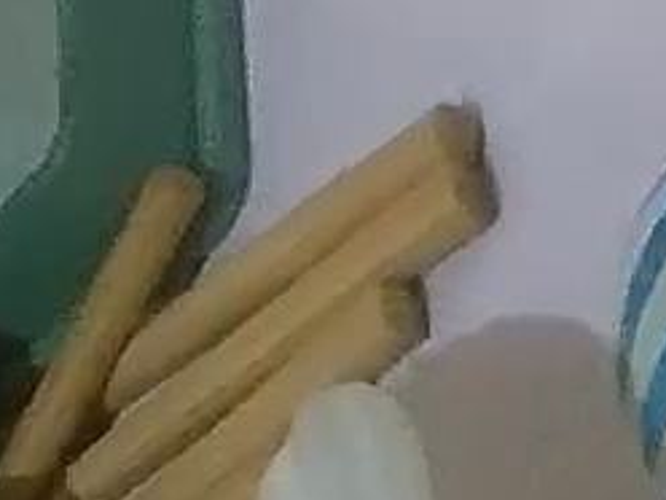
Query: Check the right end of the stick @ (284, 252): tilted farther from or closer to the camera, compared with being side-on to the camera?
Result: Closer
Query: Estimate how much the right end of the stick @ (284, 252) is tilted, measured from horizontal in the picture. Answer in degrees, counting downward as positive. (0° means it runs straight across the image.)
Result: -38
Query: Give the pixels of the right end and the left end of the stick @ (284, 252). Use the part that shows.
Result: (470, 110) and (99, 396)
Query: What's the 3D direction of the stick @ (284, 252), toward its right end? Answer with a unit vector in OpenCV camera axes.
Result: x=0.61, y=-0.46, z=-0.65
